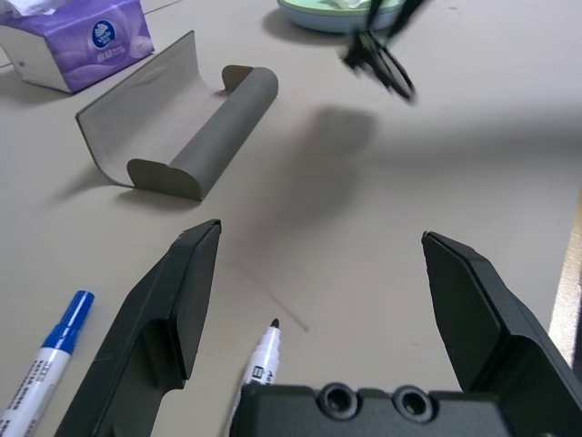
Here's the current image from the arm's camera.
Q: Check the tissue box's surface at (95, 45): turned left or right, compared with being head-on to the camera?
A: right
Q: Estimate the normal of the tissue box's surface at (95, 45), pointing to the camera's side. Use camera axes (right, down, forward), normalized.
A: (0.86, 0.35, -0.37)
